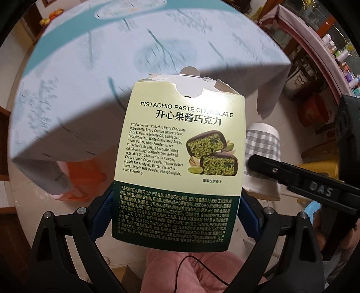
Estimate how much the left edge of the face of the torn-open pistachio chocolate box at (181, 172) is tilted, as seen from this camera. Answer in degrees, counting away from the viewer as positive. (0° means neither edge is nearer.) -1
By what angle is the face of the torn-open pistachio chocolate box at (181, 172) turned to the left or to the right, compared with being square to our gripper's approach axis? 2° left.
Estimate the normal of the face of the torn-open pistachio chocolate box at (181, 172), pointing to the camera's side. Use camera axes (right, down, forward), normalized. (0.00, -0.14, -0.99)
